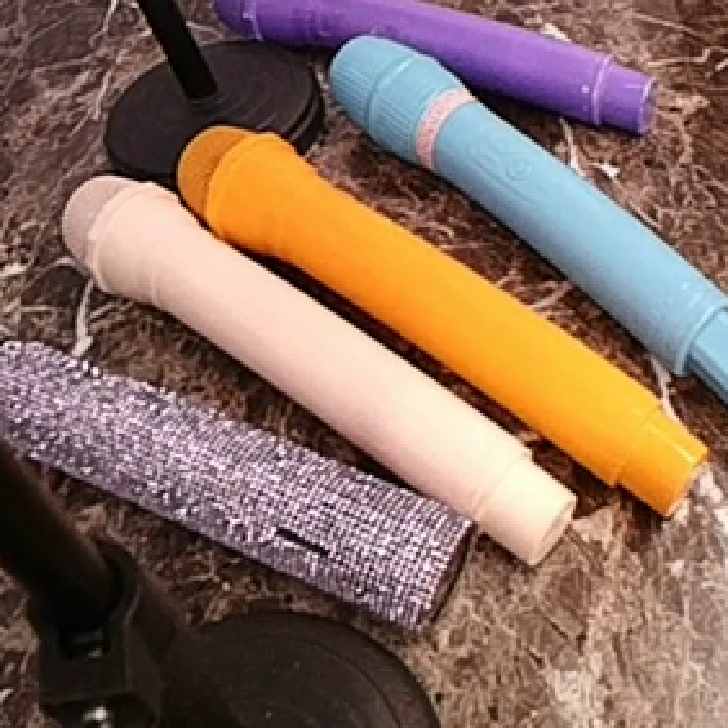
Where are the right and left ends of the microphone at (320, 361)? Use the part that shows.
(559, 539) and (70, 200)

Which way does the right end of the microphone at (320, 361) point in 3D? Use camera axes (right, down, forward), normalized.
x=0.76, y=0.50, z=-0.42

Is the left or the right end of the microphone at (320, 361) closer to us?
Right.

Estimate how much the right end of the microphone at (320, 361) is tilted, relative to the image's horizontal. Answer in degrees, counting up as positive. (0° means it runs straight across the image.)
-35

